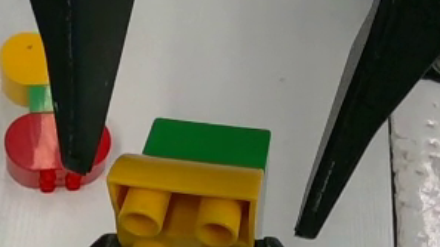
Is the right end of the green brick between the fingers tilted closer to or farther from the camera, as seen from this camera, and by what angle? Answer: 7° closer.
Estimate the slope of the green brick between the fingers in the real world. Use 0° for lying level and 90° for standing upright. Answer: 19°.
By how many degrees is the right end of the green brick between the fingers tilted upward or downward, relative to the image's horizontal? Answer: 7° down.
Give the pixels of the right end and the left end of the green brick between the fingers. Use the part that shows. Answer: (268, 151) and (146, 135)
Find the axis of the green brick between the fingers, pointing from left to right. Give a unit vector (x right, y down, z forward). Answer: (0.99, 0.12, -0.11)
